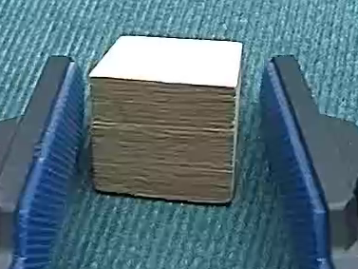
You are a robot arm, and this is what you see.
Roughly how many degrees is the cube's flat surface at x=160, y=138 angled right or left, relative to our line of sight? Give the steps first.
Normal (right, down, forward): x=-0.16, y=0.49, z=-0.85
Result: left by 13 deg
